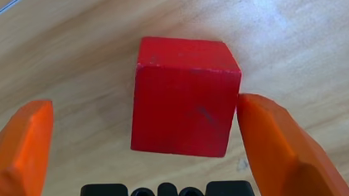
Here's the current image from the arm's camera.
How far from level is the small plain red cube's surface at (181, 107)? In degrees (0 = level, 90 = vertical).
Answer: 2°.
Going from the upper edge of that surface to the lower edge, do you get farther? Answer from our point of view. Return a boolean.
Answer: True
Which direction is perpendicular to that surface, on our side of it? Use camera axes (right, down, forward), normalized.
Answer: x=0.01, y=0.45, z=-0.89
